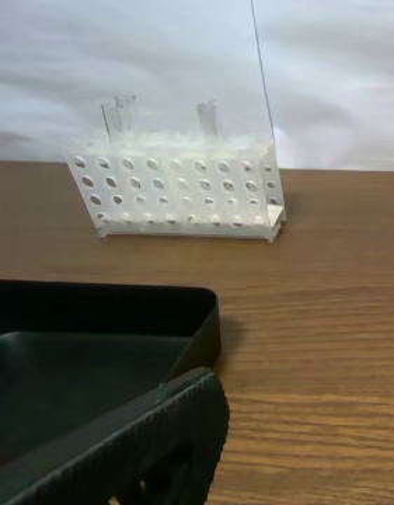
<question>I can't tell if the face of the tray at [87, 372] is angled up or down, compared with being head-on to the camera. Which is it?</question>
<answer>up</answer>
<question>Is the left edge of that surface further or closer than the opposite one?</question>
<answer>further</answer>
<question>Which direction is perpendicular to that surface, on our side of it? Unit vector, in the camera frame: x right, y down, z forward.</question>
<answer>x=-0.24, y=-0.83, z=-0.50</answer>
